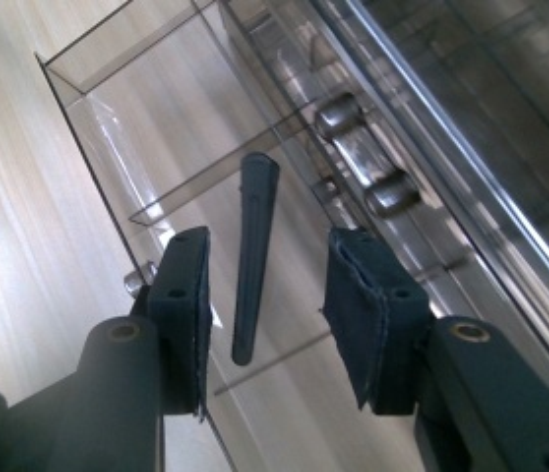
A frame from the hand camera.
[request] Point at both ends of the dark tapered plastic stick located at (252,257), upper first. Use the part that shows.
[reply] (264,152) and (240,365)
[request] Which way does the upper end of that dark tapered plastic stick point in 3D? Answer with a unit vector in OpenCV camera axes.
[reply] [0.11, -0.99, -0.06]
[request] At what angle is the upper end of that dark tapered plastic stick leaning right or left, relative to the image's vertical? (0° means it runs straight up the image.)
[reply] Right by 6 degrees.
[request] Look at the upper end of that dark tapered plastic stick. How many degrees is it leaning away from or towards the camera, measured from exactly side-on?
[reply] Towards by 7 degrees.
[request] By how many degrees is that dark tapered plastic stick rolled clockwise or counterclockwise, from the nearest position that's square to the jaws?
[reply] Clockwise by 6 degrees.
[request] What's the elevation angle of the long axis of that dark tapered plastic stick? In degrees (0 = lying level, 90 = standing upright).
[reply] 12 degrees.
